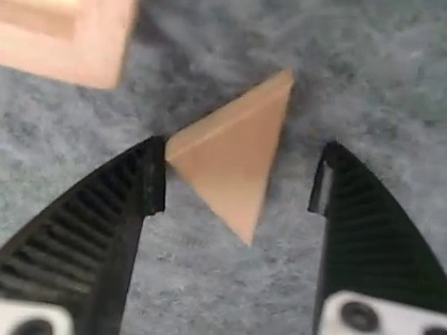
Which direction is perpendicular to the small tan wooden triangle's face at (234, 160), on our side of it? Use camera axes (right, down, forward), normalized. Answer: [0.02, 0.62, -0.78]
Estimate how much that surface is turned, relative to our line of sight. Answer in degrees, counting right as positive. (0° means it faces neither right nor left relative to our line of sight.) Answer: 3
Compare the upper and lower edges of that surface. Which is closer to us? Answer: the upper edge
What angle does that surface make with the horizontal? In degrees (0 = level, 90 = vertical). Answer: 3°
